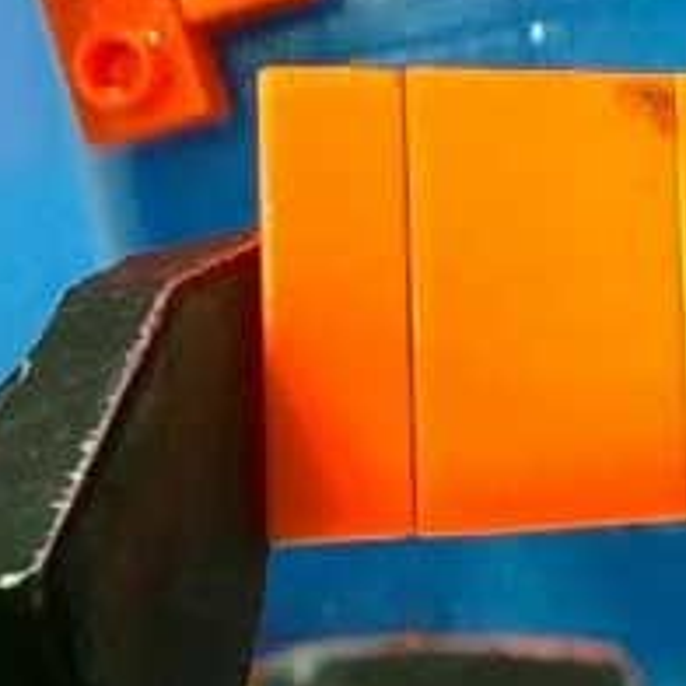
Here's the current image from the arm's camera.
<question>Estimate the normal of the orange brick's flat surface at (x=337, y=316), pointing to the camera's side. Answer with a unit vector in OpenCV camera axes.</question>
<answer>[0.00, 0.02, -1.00]</answer>
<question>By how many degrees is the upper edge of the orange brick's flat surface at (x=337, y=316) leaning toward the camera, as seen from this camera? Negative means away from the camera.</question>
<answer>0</answer>
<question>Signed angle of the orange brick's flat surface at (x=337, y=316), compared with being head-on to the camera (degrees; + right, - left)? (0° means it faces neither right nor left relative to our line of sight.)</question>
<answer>0</answer>
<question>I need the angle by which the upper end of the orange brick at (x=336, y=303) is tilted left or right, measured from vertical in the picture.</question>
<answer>0°</answer>
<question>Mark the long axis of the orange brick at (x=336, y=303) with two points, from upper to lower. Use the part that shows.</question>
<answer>(x=334, y=68) and (x=338, y=541)</answer>
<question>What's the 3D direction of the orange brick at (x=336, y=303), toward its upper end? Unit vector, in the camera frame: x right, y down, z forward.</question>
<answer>[-0.01, -1.00, -0.02]</answer>
